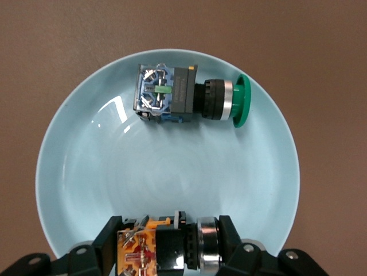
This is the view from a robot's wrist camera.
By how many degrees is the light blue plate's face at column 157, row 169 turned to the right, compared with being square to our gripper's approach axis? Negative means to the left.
5

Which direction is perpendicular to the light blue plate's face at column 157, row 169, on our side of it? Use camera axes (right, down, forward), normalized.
x=0.07, y=-0.10, z=-0.99

